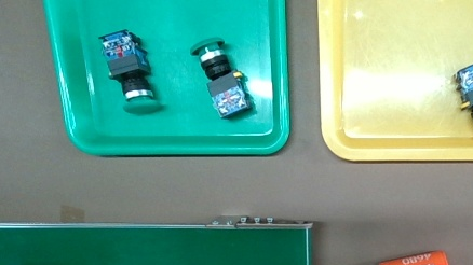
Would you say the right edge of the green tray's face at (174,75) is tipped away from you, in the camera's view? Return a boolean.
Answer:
False
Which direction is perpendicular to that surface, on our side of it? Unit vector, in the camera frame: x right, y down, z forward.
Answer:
[-0.26, -0.03, -0.97]
